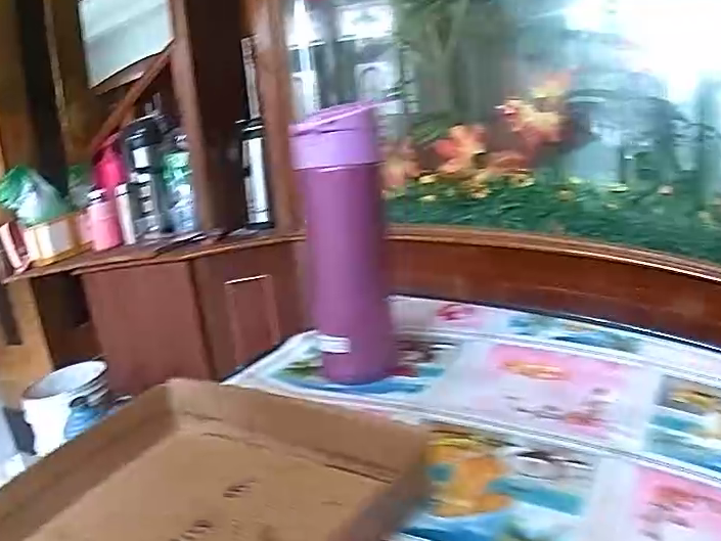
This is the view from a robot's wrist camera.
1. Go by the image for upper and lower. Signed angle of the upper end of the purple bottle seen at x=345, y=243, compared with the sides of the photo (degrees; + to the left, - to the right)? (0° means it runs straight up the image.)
6
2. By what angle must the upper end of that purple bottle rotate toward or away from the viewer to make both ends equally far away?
Turn it 10 deg away from the viewer
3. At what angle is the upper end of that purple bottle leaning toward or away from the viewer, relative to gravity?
0 deg
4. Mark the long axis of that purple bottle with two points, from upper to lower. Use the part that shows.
x=330, y=105 and x=359, y=383
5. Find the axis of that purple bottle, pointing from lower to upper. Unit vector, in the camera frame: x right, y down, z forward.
[-0.08, -0.98, -0.21]
